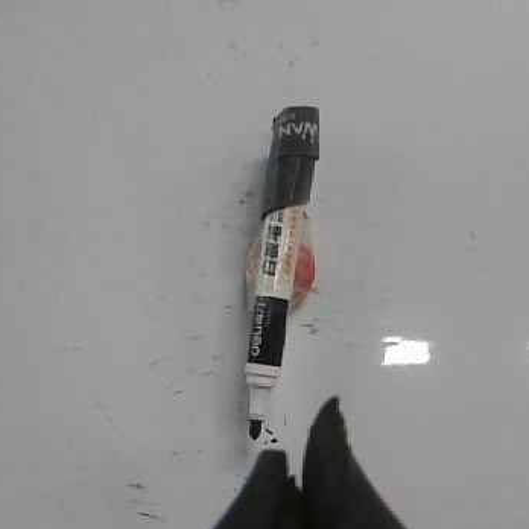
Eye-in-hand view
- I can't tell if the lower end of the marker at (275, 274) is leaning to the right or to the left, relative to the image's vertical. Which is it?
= left
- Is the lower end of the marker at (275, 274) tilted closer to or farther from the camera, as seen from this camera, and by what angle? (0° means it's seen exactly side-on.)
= closer by 7 degrees
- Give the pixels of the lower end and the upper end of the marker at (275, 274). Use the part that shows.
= (251, 436) and (301, 105)
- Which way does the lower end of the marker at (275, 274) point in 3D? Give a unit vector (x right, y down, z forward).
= (-0.15, 0.98, -0.12)
